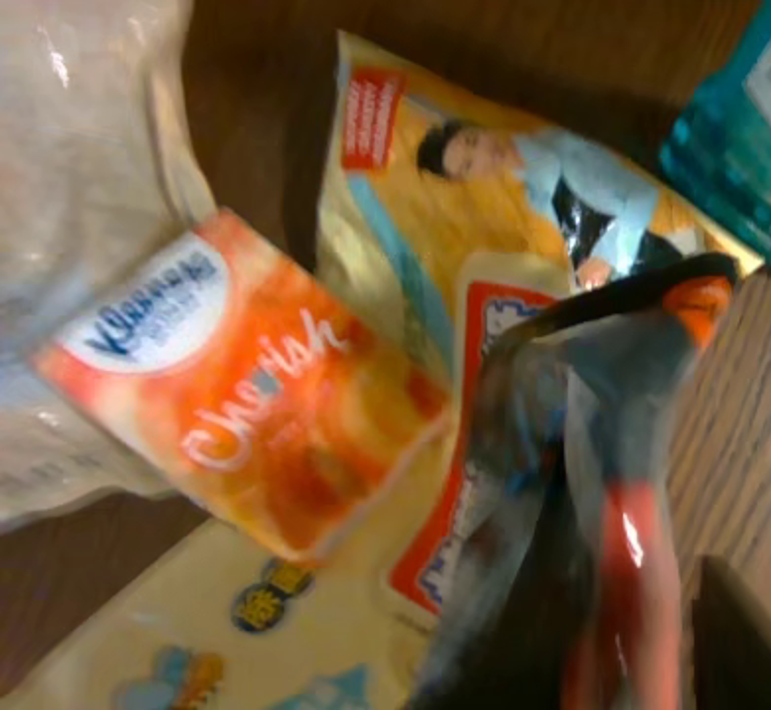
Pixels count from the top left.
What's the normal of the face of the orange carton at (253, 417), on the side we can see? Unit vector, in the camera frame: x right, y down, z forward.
[0.06, -0.21, -0.98]
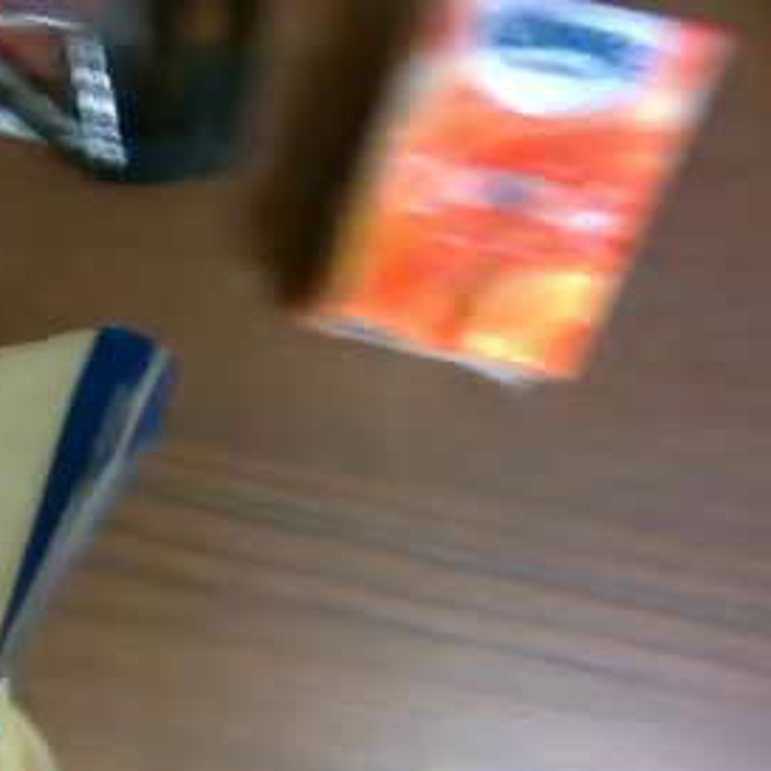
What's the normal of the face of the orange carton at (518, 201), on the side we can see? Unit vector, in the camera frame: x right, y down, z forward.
[0.15, 0.19, -0.97]
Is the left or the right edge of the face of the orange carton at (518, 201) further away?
The right edge.
